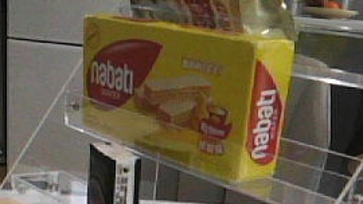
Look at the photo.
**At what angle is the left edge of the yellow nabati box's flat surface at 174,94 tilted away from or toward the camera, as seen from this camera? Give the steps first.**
Normal (right, down, forward): x=-0.74, y=0.05, z=-0.67
Result: Away from the camera by 49°.

